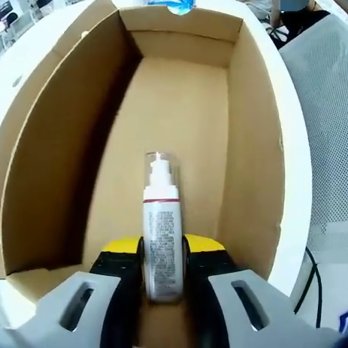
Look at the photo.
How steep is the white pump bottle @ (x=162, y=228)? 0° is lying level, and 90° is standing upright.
15°
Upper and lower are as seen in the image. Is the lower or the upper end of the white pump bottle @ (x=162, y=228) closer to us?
Lower
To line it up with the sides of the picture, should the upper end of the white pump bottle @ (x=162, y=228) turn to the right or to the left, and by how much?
Turn it 3° right
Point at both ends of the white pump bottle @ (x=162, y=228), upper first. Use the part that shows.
(x=159, y=152) and (x=166, y=302)
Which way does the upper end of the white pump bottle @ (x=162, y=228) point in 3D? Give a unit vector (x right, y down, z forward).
(-0.08, -0.89, 0.45)
